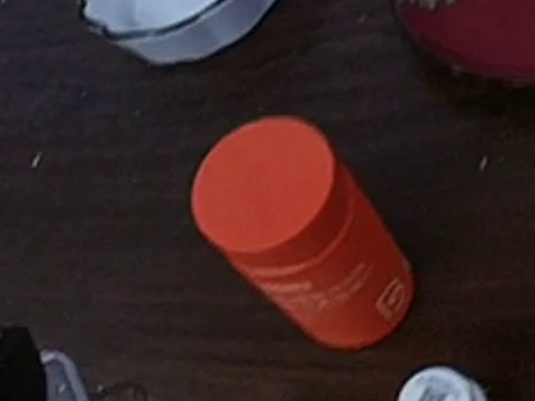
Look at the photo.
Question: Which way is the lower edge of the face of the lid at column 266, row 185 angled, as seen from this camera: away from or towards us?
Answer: towards

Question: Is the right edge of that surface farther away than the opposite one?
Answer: no

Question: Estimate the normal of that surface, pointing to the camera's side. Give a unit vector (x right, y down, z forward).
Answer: x=-0.39, y=-0.45, z=-0.80

